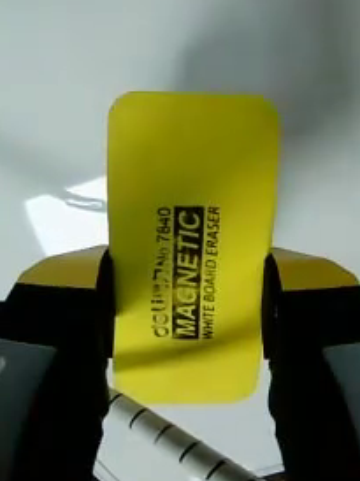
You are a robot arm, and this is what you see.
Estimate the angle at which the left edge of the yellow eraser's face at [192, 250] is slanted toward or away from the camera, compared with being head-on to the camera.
toward by 3°
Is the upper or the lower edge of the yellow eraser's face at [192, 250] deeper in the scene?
lower
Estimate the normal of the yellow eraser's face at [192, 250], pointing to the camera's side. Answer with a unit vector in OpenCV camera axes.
[0.02, 0.32, -0.95]
